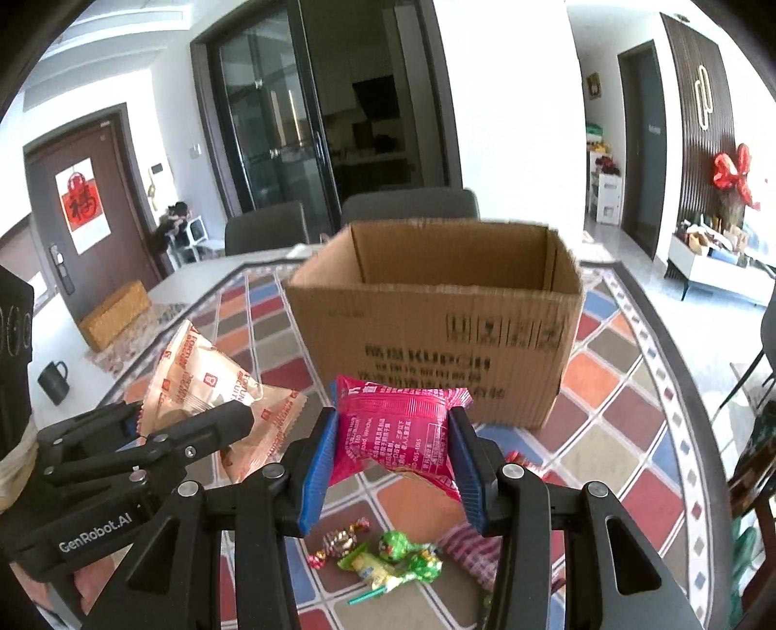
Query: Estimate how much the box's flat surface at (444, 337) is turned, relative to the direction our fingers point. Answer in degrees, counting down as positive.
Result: 27
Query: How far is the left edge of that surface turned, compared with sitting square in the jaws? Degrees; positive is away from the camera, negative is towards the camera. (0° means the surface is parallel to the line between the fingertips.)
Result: 18
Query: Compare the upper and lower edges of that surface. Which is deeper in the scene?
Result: the lower edge
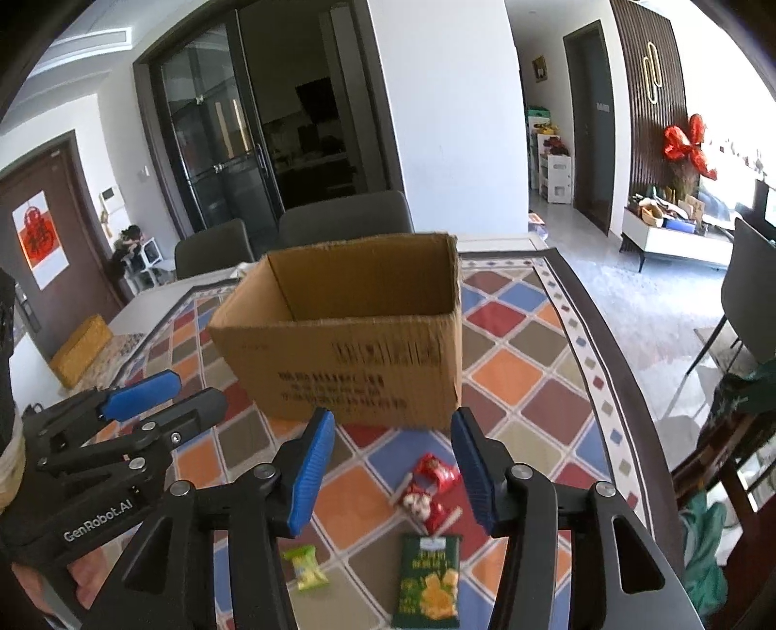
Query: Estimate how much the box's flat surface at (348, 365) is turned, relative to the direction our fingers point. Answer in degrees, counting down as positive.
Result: 28
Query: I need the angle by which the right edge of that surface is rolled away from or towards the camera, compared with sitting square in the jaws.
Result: 9° towards the camera
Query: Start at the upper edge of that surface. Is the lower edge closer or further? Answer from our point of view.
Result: further
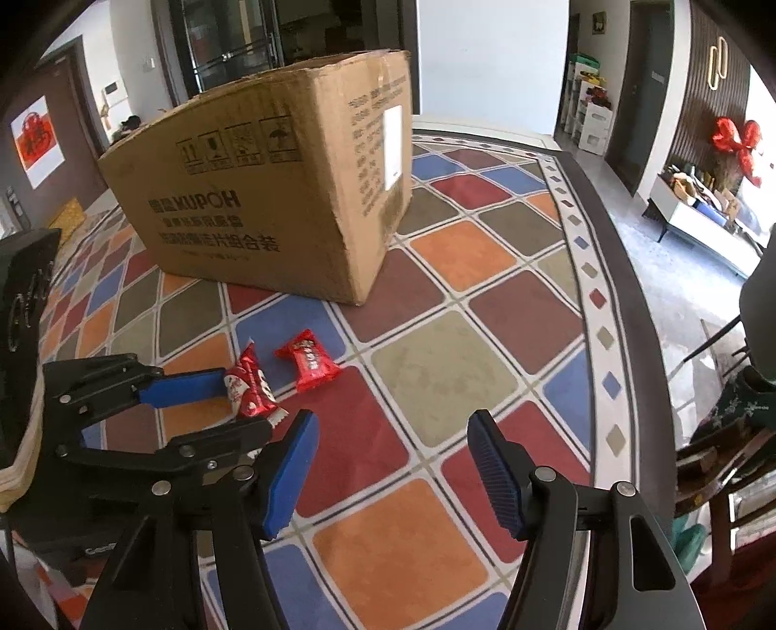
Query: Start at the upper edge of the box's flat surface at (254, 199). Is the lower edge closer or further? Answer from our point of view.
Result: further
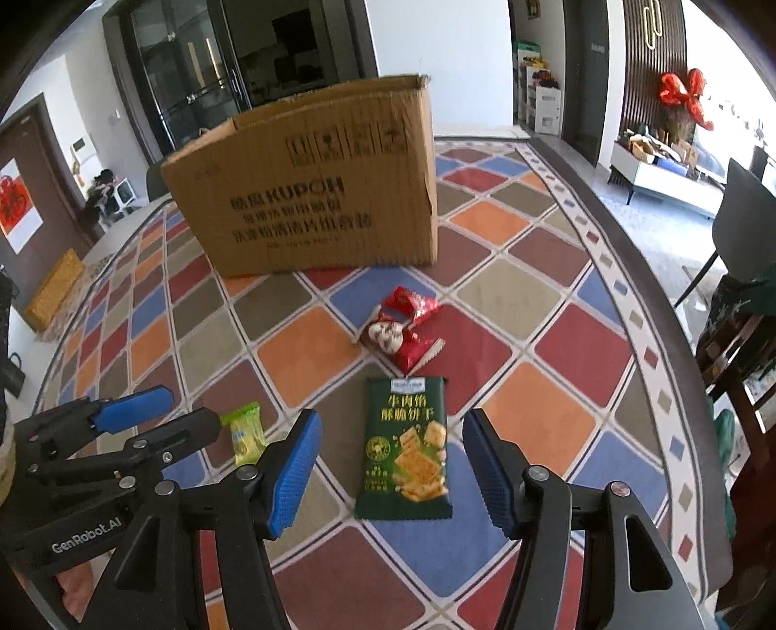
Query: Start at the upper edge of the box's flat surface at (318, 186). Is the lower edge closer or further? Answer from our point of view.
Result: further
